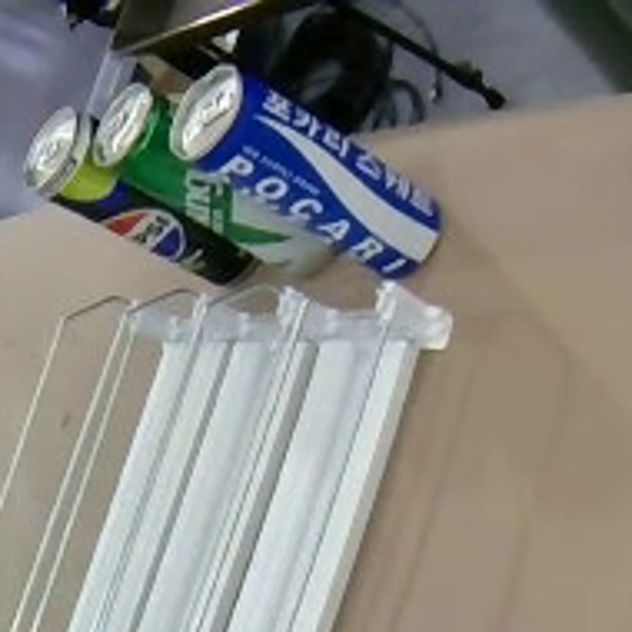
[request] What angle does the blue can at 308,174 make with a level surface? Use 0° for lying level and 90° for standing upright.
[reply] 87°
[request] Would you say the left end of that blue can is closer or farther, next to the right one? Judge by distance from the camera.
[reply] closer
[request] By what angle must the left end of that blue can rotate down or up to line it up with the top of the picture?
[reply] turn it down by 30°
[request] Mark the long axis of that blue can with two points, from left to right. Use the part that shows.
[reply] 180,103 and 431,250
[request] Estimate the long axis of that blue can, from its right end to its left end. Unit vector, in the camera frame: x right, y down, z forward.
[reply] (-0.74, -0.39, -0.54)
